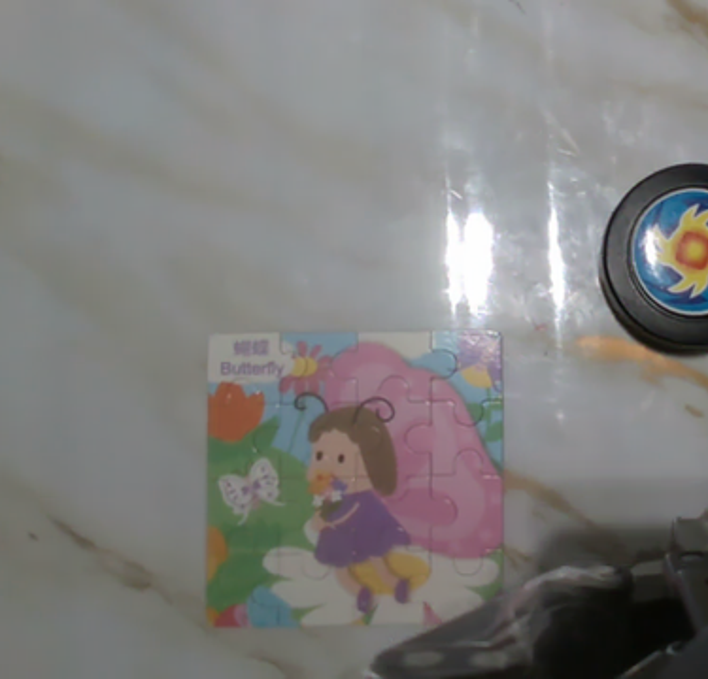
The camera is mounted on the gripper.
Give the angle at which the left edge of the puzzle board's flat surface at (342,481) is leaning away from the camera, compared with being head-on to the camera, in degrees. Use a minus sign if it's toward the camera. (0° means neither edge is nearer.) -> 14
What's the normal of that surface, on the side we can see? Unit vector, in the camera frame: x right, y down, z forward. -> (-0.22, -0.04, -0.97)
